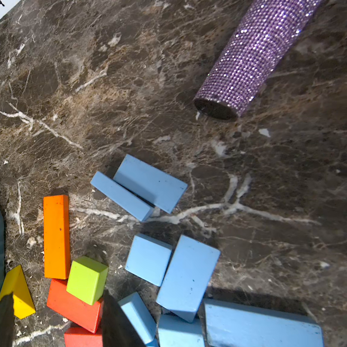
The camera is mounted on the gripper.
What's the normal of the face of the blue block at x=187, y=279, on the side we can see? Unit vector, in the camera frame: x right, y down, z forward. x=-0.03, y=-0.18, z=-0.98
